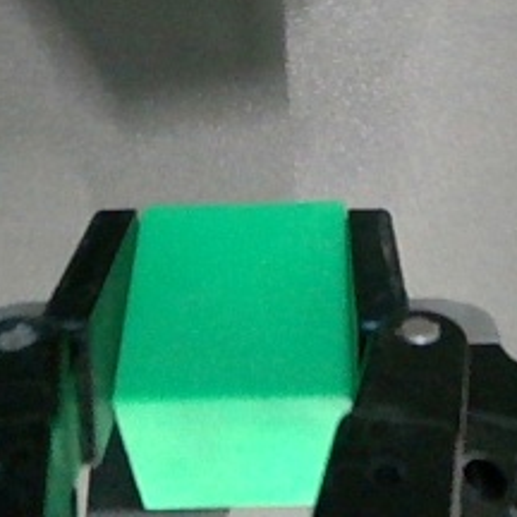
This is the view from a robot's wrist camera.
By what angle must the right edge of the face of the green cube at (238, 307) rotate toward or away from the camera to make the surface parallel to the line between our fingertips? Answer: 0 degrees
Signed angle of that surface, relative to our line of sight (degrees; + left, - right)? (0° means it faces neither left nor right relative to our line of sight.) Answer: 5
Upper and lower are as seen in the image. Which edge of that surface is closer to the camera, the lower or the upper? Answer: lower
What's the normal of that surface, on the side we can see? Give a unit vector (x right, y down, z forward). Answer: [-0.05, -0.58, -0.81]
